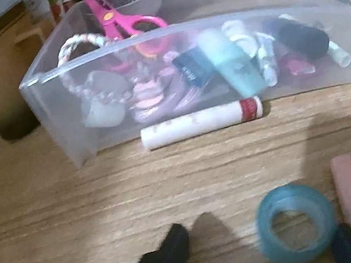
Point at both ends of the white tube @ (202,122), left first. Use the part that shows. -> (141,142) and (263,105)
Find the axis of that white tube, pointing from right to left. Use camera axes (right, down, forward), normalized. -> (-0.95, 0.30, 0.05)
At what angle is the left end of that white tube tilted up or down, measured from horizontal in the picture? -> down by 17°
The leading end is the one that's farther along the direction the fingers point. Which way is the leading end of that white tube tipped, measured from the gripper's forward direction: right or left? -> right
